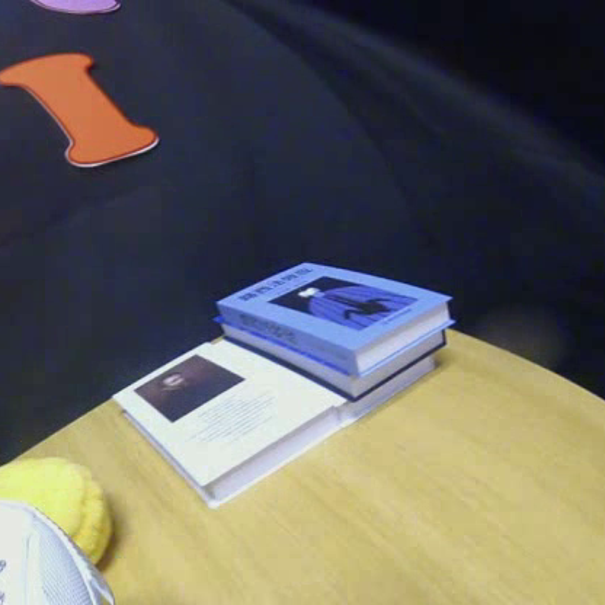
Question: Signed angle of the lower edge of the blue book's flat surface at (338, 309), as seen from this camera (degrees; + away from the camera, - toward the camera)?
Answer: -65

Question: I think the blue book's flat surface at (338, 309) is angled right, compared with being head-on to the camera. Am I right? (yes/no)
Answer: no

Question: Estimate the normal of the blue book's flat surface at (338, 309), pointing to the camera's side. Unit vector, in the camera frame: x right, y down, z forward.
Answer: [-0.26, -0.88, -0.39]

